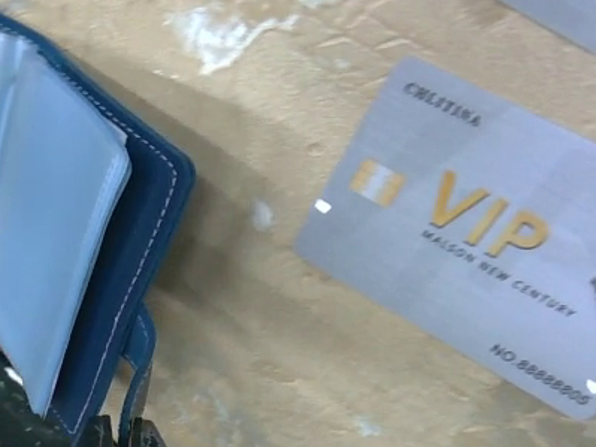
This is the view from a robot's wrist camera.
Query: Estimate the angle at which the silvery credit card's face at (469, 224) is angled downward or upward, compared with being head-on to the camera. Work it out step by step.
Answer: Normal (right, down, forward): [-0.26, 0.23, -0.94]
Result: 14 deg downward.
